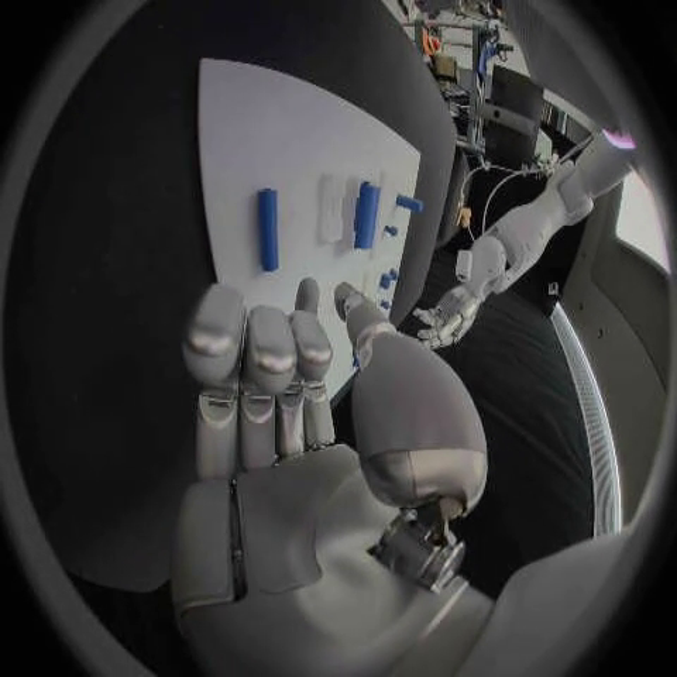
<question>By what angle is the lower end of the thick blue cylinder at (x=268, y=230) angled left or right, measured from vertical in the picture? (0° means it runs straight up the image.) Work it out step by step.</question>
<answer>Ends: lower (x=270, y=271); upper (x=267, y=189)
Result: 2 degrees right</answer>
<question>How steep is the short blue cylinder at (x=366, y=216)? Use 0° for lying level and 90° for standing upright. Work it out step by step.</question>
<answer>Ends: lower (x=362, y=249); upper (x=369, y=183)
Axis, upper to lower (right, down, forward): x=-0.08, y=0.75, z=0.66
Up: x=0.75, y=0.48, z=-0.45
Result: 0 degrees</answer>
